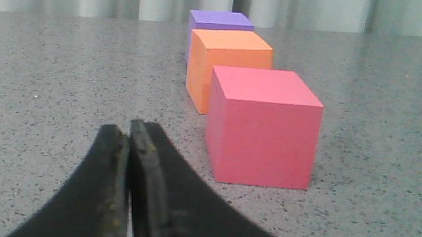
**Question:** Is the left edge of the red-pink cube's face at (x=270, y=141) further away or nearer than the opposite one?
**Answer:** Nearer.

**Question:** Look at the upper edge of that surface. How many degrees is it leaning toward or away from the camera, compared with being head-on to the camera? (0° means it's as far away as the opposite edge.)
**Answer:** 30 degrees toward the camera.

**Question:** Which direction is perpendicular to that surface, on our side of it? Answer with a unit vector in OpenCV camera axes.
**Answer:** [0.10, 0.45, -0.89]

